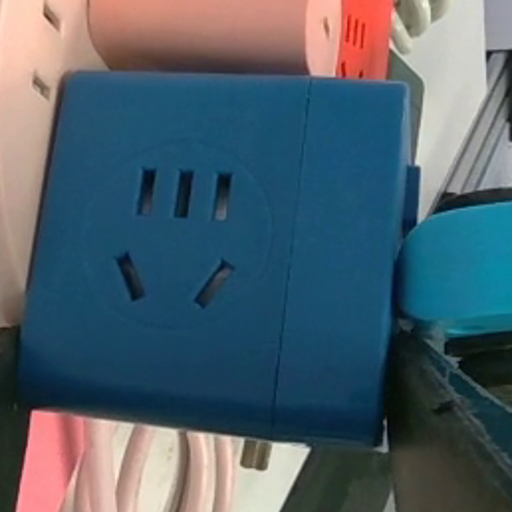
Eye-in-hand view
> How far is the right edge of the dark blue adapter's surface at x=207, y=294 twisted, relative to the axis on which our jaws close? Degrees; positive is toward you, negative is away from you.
8
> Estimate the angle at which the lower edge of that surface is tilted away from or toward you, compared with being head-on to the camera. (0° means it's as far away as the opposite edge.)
Toward me by 11 deg
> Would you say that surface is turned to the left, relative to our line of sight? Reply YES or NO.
YES
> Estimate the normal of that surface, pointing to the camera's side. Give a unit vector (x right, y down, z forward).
[-0.12, -0.23, -0.97]
